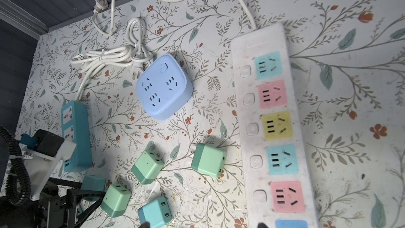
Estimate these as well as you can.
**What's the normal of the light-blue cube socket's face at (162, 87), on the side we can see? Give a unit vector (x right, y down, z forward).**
[-0.37, -0.30, -0.88]

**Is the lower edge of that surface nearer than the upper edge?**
yes

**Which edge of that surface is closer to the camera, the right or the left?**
right

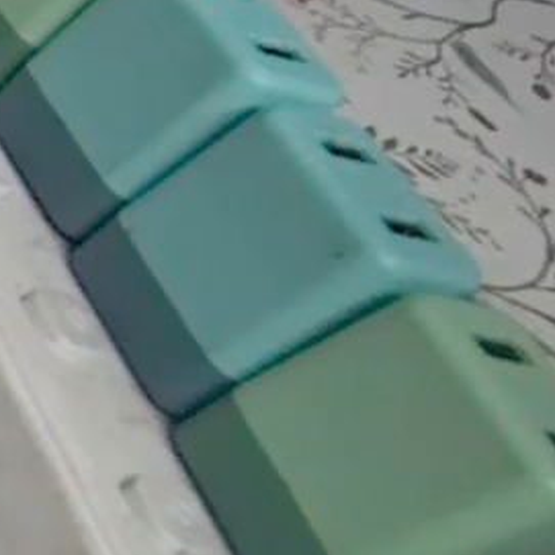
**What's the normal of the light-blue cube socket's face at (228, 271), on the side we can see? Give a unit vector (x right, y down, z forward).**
[-0.56, -0.16, -0.81]

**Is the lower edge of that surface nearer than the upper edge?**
yes

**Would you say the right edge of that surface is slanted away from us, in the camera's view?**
no

